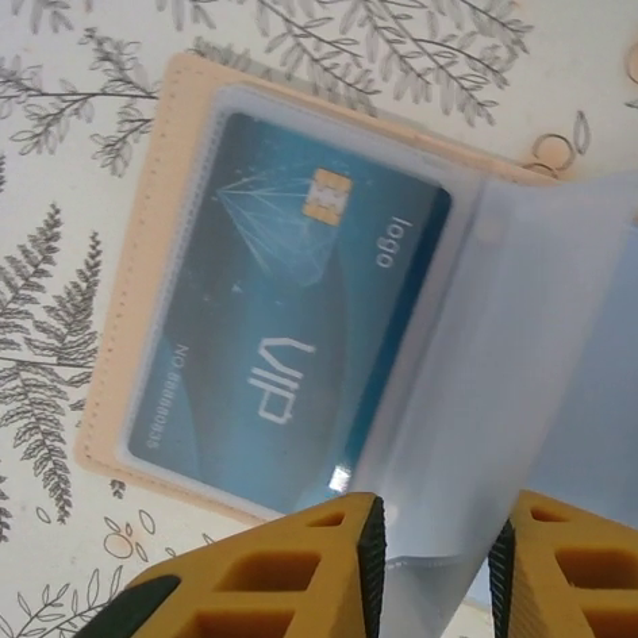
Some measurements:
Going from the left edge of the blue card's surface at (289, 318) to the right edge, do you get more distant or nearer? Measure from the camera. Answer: nearer
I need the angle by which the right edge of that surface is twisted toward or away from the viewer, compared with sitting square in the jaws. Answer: 5 deg toward
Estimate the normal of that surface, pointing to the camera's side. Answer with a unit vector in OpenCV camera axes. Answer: x=-0.29, y=0.11, z=-0.95
